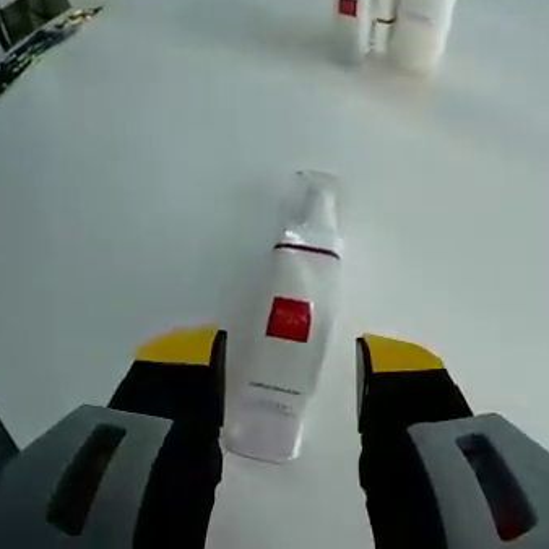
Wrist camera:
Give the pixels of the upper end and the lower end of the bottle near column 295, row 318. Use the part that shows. column 328, row 174 and column 256, row 459
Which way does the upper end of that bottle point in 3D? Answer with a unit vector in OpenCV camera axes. (0.26, -0.88, 0.39)
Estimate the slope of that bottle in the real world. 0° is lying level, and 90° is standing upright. 2°
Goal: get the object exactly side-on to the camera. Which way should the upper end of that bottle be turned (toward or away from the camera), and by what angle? turn it 20° toward the camera
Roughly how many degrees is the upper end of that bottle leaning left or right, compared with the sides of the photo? 14° right
